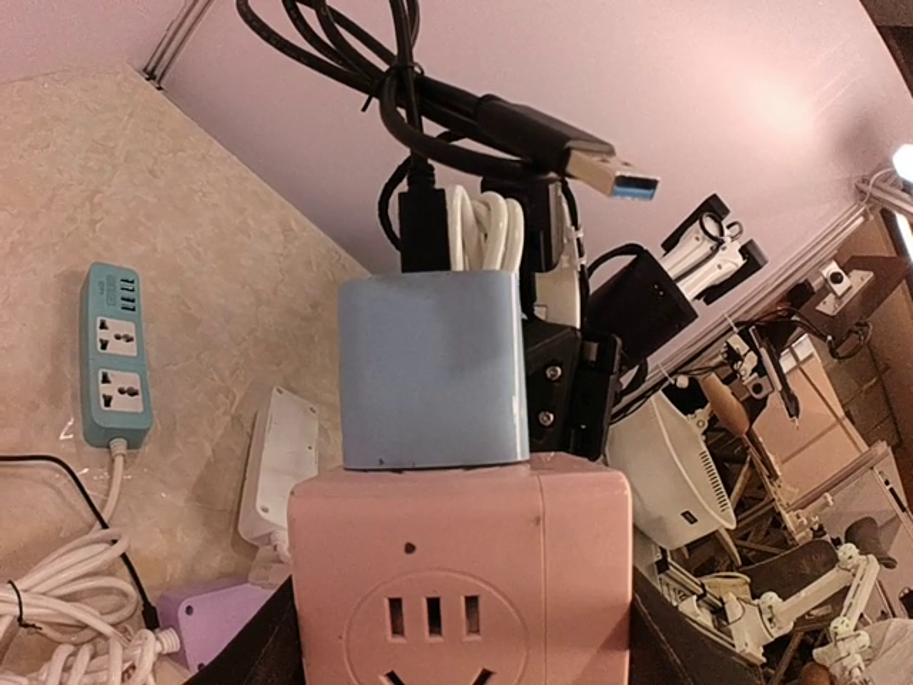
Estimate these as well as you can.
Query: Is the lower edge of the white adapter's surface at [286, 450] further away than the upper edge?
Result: No
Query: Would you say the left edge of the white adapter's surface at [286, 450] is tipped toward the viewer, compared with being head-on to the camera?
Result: Yes
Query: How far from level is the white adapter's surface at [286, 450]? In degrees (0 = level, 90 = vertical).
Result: 2 degrees
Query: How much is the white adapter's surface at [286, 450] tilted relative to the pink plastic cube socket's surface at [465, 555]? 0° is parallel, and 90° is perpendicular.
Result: 60 degrees
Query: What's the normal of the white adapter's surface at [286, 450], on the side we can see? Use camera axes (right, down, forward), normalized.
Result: (0.68, -0.62, -0.40)
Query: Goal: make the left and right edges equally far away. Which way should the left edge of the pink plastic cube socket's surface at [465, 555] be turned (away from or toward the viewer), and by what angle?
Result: Turn it away from the viewer by 2 degrees
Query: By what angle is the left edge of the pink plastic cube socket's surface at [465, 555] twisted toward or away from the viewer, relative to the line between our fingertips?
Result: Toward by 2 degrees
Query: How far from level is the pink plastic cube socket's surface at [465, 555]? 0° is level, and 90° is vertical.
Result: 58 degrees
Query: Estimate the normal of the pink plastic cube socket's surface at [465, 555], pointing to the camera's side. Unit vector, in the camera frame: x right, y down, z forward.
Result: (0.02, -0.16, -0.99)
